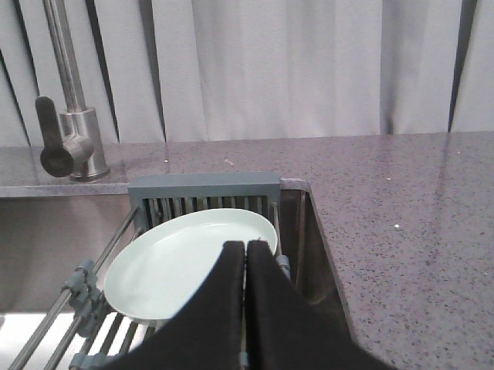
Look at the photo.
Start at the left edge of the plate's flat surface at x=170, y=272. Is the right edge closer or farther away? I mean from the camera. Closer
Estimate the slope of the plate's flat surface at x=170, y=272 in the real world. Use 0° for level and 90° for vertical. 5 deg
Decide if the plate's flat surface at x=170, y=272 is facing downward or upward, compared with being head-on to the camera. Up
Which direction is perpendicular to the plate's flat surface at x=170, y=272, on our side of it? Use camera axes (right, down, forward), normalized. [-0.14, -0.89, -0.44]
